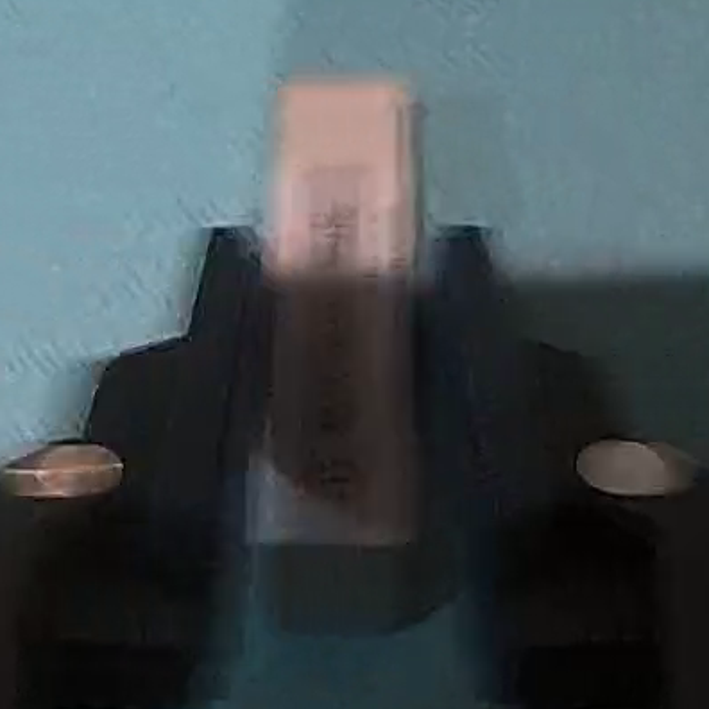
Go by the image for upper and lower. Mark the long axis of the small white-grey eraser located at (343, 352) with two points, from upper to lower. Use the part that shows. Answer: (343, 77) and (343, 624)
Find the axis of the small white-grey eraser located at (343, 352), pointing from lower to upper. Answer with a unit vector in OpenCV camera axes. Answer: (0.00, -0.99, 0.12)
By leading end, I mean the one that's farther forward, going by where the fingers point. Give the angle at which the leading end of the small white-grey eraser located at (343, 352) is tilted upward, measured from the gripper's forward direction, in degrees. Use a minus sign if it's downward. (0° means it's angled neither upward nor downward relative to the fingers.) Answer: 49
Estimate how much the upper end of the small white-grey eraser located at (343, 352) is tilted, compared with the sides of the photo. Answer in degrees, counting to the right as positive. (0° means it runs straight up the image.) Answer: 0
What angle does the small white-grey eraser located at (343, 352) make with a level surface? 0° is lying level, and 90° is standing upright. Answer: 2°
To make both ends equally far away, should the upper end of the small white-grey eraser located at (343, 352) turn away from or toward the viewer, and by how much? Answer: turn it 7° toward the viewer
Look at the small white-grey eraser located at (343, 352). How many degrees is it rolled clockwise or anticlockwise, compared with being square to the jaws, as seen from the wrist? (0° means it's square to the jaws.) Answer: 0°
